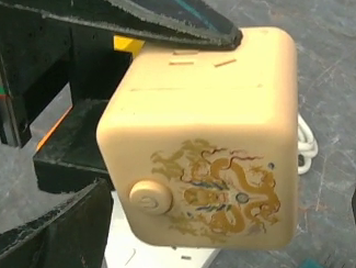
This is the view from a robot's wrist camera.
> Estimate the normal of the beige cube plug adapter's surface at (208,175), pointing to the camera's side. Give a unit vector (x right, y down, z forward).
x=-0.22, y=0.60, z=-0.77
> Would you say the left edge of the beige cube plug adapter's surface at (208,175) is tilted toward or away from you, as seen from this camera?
away from me
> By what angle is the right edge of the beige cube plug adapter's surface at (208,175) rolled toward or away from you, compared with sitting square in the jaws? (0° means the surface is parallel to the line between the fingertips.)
7 deg toward me
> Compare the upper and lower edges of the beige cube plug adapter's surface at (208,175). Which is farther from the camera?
the lower edge
